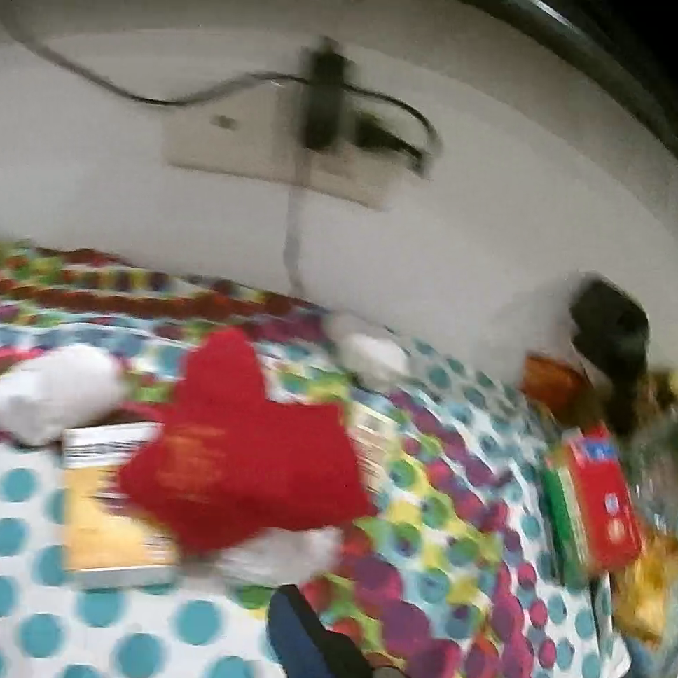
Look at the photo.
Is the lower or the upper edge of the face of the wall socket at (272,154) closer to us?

upper

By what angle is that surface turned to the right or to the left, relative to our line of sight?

6 degrees left

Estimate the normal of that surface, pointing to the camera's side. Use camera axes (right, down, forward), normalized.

(-0.04, 0.61, -0.79)

